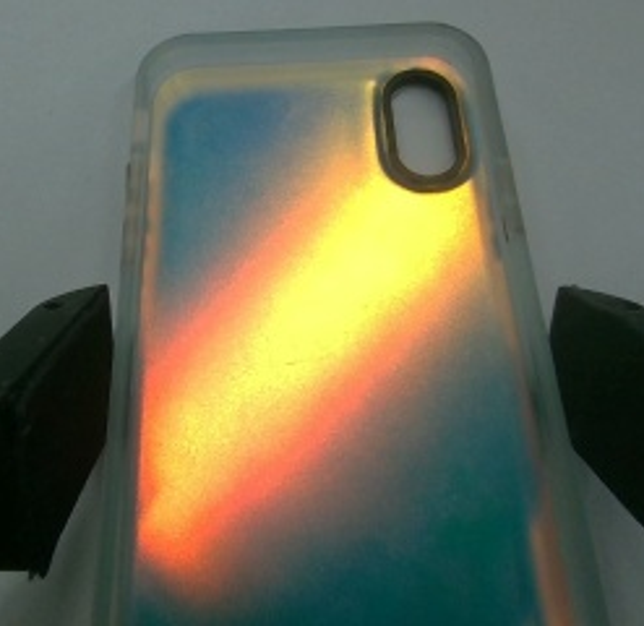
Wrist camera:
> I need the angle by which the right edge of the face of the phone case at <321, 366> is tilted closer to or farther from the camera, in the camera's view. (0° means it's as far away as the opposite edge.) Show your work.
Normal (right, down, forward): [0.05, -0.35, -0.94]
Result: farther by 3 degrees
